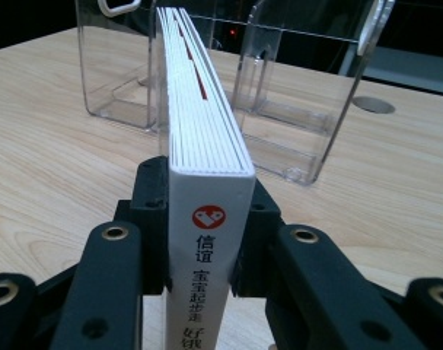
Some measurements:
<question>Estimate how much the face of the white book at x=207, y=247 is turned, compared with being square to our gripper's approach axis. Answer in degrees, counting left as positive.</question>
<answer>-1</answer>
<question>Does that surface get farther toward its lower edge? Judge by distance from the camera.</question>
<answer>Yes</answer>
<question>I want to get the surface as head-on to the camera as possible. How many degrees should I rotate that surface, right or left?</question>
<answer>Turn it 10° left</answer>
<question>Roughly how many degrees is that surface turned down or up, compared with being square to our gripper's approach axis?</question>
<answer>12° down</answer>
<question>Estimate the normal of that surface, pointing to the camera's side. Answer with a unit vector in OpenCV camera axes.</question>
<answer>(0.18, 0.50, -0.85)</answer>
